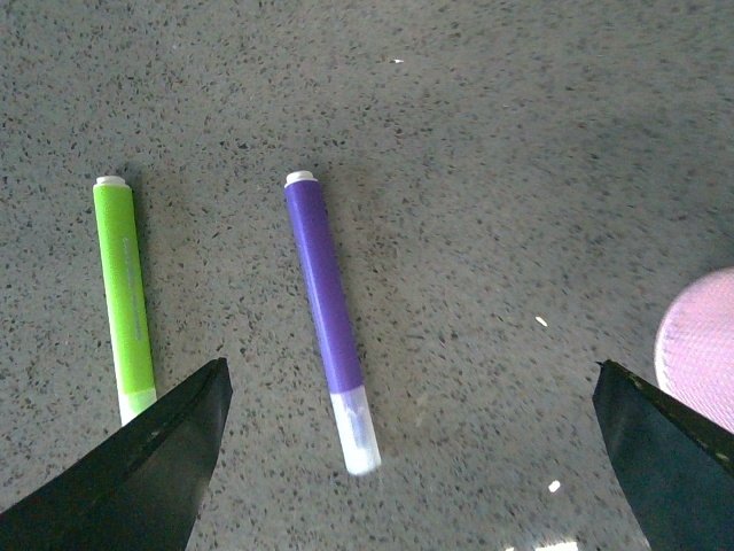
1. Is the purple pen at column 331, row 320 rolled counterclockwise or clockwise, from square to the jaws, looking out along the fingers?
CCW.
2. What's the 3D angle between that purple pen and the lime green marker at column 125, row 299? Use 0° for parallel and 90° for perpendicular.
5 deg.
